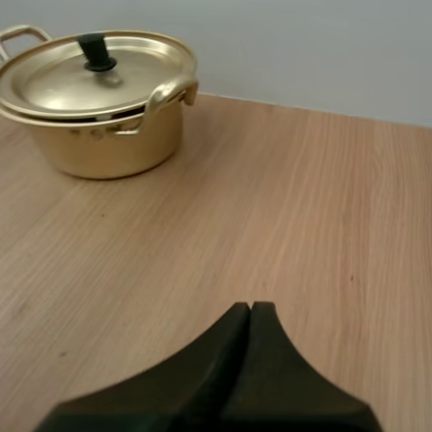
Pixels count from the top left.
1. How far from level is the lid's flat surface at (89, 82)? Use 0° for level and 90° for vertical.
3°
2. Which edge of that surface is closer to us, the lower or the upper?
lower
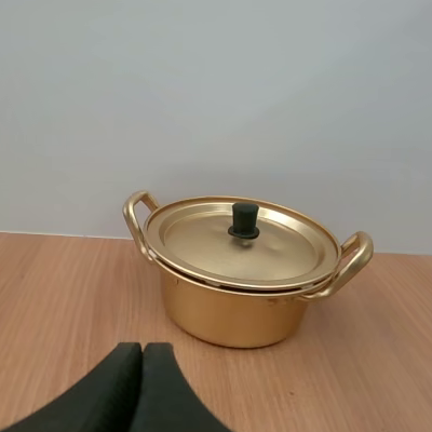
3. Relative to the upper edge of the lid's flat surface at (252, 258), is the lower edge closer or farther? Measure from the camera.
closer
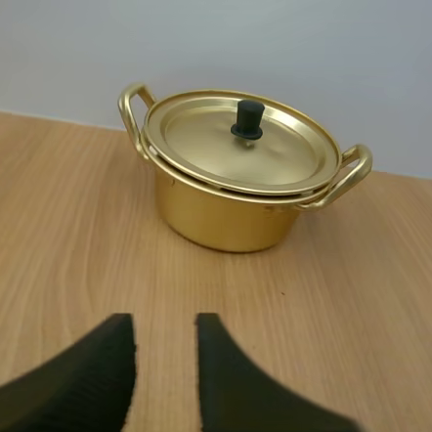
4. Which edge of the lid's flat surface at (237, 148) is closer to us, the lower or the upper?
lower
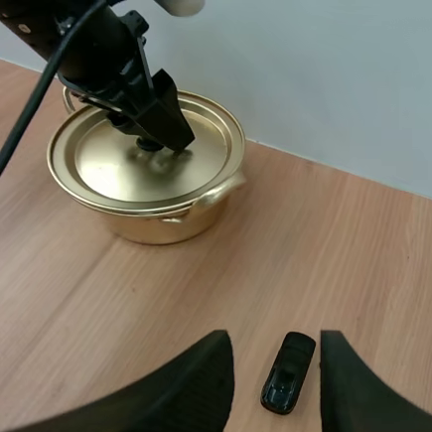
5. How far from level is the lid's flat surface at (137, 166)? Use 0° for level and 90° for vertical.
1°
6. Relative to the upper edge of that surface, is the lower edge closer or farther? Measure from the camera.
closer
